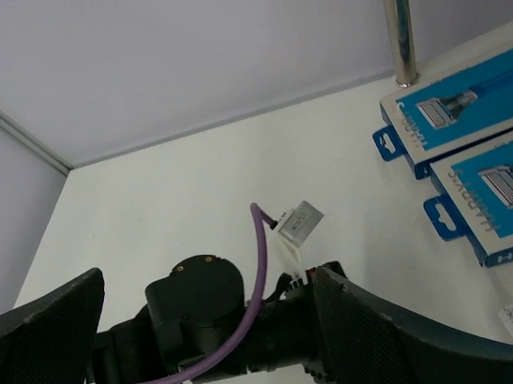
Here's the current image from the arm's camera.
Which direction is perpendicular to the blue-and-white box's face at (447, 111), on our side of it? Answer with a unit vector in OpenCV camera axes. (-0.41, -0.53, -0.74)
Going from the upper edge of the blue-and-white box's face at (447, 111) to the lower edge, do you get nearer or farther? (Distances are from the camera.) nearer
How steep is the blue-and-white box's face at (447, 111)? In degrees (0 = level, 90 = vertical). 1°
